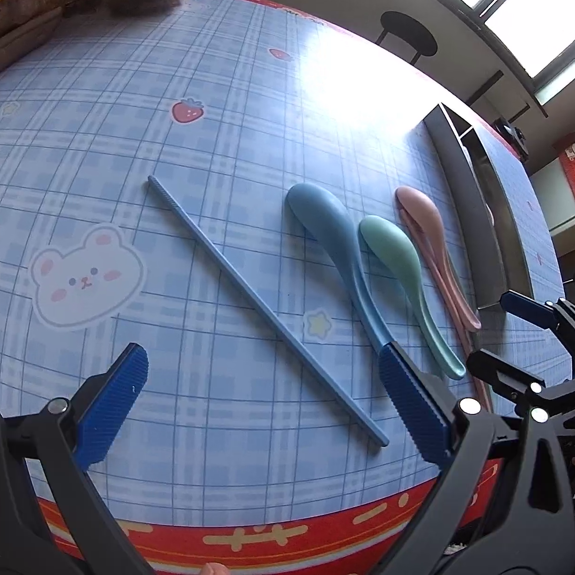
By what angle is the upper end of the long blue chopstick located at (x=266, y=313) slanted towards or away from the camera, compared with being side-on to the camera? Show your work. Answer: Ends: upper (x=150, y=175); lower (x=387, y=444)
Axis, lower to upper (right, down, forward): x=-0.65, y=-0.75, z=-0.07
Result: 8° towards.
